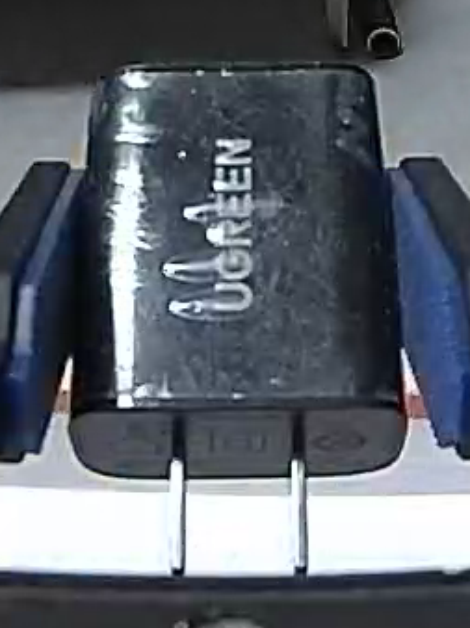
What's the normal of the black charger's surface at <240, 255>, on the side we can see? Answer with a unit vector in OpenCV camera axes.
(-0.02, -0.57, -0.82)
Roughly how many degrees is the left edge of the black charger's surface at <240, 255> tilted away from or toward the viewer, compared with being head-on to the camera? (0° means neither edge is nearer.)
1 degree away
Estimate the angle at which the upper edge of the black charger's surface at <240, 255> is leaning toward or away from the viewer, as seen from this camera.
37 degrees away
